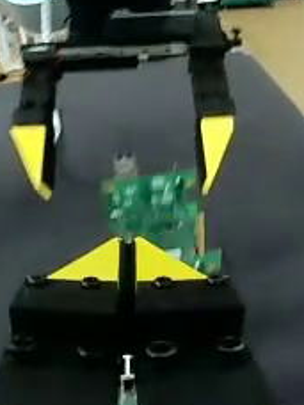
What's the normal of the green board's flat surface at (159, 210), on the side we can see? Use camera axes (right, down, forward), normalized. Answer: (0.10, 0.65, -0.75)
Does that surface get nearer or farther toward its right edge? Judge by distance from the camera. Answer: farther
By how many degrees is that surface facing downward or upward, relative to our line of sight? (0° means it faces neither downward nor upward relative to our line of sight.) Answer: downward by 42 deg
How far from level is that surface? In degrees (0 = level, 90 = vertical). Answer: 89 deg
